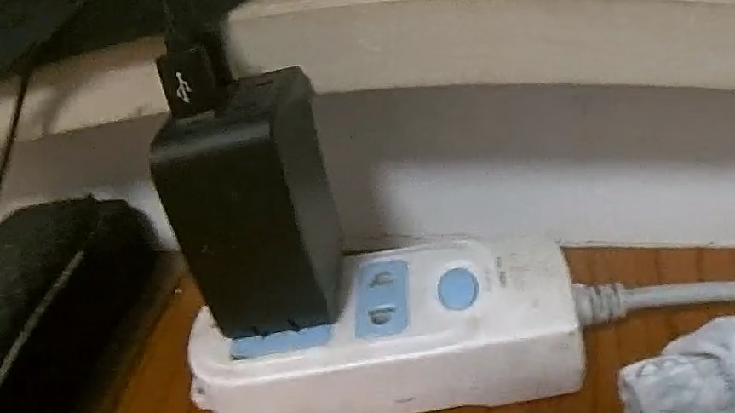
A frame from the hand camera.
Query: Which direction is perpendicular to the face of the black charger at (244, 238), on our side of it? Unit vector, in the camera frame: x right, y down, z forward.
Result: x=-0.06, y=0.55, z=-0.83
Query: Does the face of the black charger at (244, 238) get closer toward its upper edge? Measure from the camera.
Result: Yes
